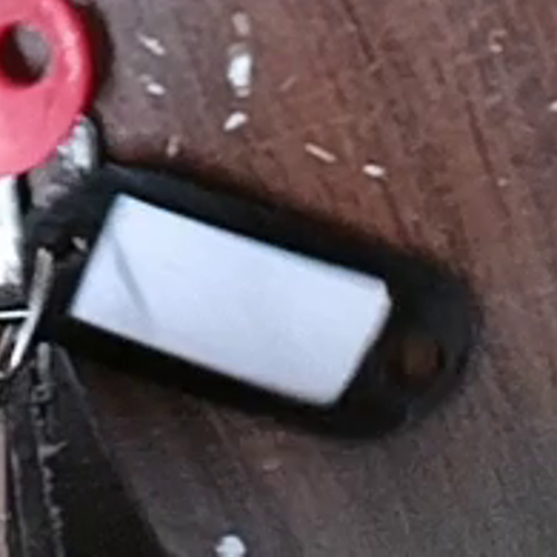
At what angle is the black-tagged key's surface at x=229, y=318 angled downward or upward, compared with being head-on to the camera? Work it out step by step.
Normal (right, down, forward): (0.06, 0.46, -0.89)
Result: down by 30 deg
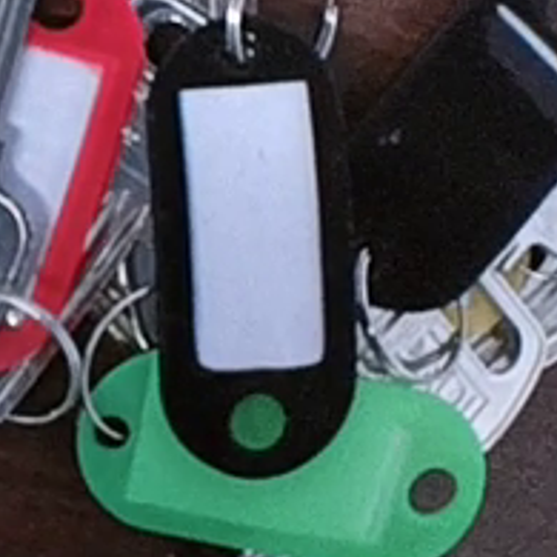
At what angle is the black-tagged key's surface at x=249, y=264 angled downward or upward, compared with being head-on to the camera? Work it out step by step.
Normal (right, down, forward): (0.18, 0.06, -0.98)
Result: down by 3 deg
